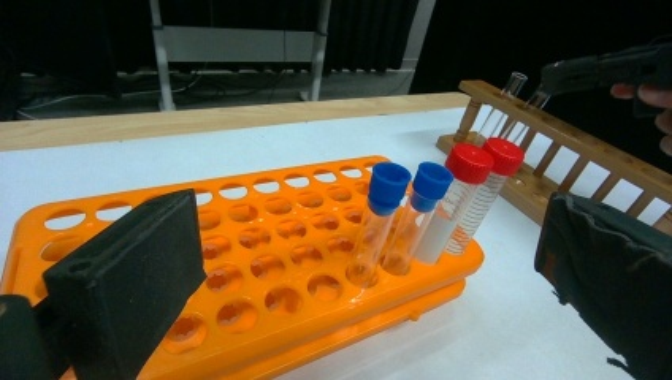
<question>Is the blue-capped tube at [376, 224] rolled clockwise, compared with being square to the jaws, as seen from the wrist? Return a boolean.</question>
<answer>True</answer>
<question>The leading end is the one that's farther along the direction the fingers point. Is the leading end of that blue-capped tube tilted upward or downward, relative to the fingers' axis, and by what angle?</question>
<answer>Downward by 67 degrees</answer>
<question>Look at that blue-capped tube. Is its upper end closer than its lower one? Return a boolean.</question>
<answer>True</answer>
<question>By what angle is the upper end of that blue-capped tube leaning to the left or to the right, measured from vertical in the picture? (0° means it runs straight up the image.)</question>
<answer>To the right by 18 degrees</answer>
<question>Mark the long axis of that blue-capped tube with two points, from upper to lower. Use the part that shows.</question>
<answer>[395, 163] and [356, 285]</answer>
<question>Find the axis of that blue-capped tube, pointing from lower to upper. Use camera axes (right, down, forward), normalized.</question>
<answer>(0.14, -0.76, -0.64)</answer>
